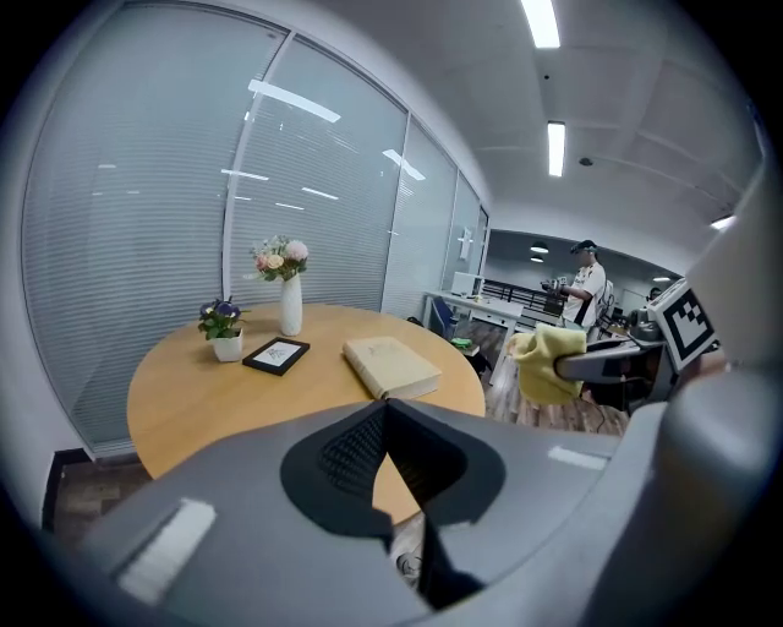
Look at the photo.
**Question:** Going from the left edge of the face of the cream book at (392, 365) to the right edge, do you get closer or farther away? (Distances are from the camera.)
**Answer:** Farther away.

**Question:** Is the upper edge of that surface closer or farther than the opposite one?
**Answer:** Farther.

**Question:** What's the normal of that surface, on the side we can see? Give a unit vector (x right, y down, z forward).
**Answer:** (0.12, -0.96, -0.26)

